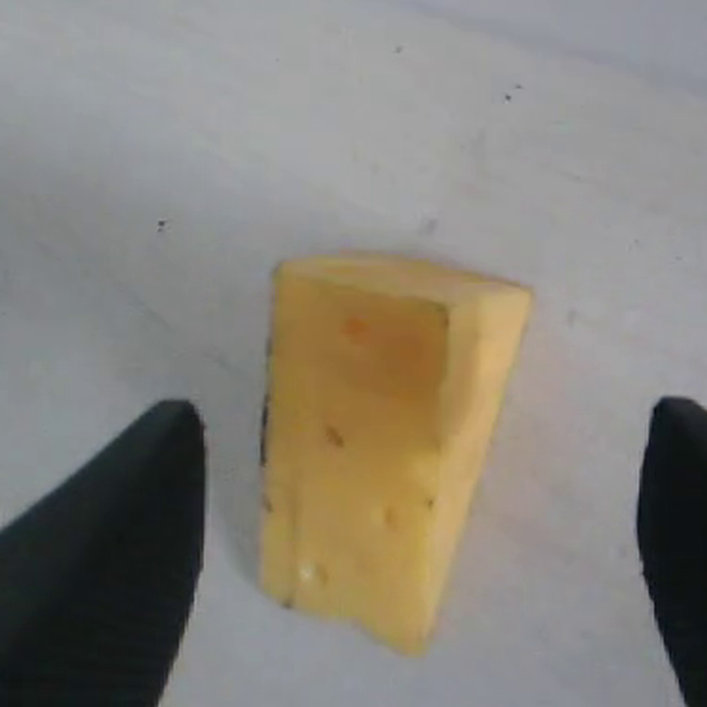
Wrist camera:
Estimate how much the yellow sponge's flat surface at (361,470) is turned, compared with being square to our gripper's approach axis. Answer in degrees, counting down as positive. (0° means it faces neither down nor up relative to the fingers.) 3
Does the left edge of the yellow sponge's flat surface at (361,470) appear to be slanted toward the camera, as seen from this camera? Nope.
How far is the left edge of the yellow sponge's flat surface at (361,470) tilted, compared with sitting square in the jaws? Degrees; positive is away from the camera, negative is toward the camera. 24
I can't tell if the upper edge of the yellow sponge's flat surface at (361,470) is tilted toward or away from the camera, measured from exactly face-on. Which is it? Toward.
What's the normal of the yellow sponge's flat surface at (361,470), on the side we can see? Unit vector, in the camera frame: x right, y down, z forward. [-0.46, 0.47, -0.75]
